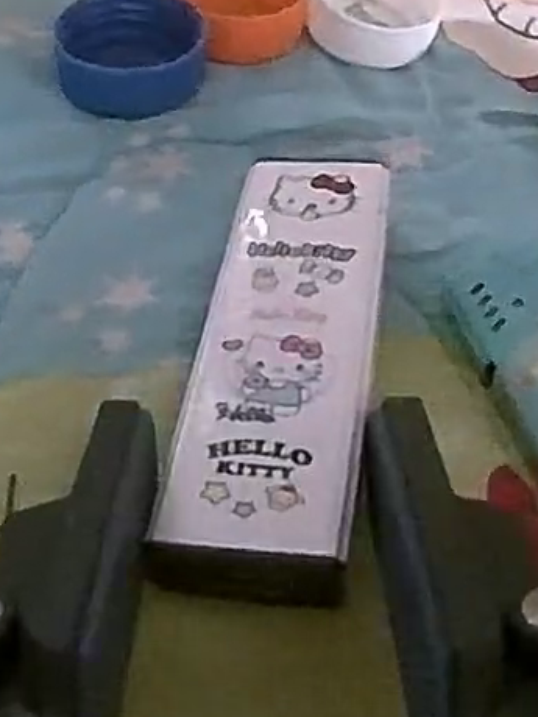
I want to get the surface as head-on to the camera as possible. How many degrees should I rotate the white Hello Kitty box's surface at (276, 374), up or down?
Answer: Turn it 37 degrees down
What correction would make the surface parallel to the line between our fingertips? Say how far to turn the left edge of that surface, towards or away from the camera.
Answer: Turn it 1 degree towards the camera
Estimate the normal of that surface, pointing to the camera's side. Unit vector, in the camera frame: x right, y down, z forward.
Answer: [-0.01, -0.62, -0.78]
